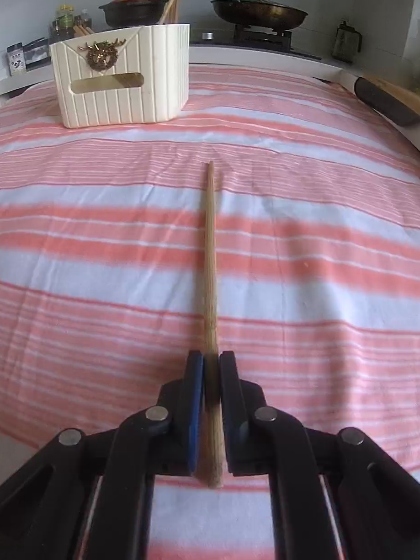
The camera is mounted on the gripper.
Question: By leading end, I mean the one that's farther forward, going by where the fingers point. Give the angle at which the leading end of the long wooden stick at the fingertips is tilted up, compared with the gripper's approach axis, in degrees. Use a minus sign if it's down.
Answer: 38

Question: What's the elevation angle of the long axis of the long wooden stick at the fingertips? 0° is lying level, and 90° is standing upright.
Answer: 1 degree

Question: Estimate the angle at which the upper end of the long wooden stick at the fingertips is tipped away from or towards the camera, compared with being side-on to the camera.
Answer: 42 degrees away

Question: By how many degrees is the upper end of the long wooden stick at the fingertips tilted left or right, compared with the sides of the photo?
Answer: 1 degree left

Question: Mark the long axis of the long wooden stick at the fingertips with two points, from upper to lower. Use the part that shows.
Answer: column 208, row 162 and column 214, row 487

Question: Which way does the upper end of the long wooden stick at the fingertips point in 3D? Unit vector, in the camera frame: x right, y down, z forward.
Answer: x=-0.01, y=-0.79, z=0.61

